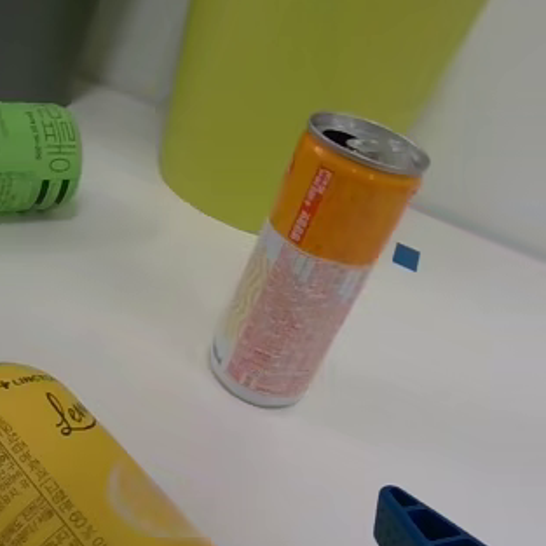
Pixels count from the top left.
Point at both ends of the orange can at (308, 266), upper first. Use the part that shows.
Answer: (372, 122) and (248, 400)
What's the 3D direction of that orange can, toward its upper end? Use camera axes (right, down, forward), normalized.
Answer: [0.33, -0.82, -0.48]
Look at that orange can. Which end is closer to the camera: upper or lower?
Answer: upper
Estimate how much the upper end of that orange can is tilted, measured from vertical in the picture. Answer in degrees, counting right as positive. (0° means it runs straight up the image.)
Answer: 24
